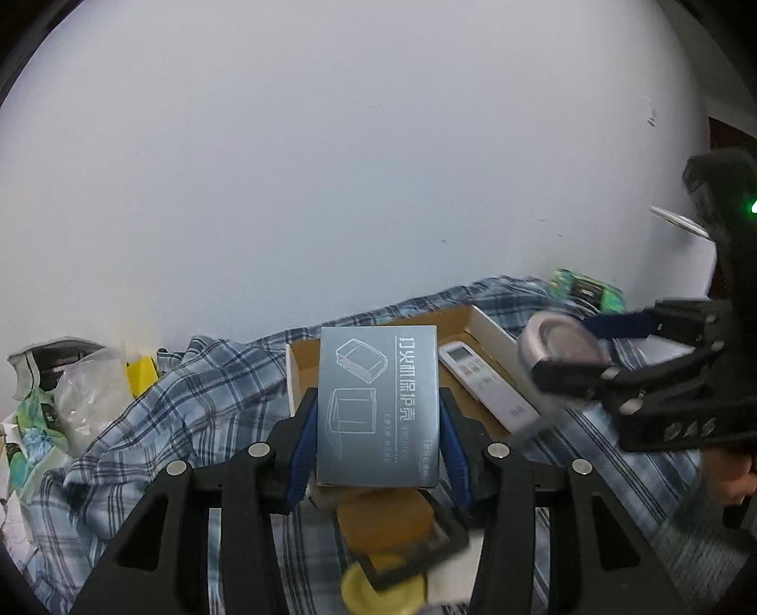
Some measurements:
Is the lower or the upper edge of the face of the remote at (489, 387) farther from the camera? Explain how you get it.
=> Normal (right, down, forward): x=-0.07, y=-0.84, z=-0.54
Result: The upper edge.
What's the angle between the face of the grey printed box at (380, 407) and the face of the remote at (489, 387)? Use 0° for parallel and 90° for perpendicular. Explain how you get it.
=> Normal (right, down, forward): x=-0.12, y=-0.37, z=-0.92
Other normal: x=-0.07, y=-0.84, z=-0.54
Result: 35°.
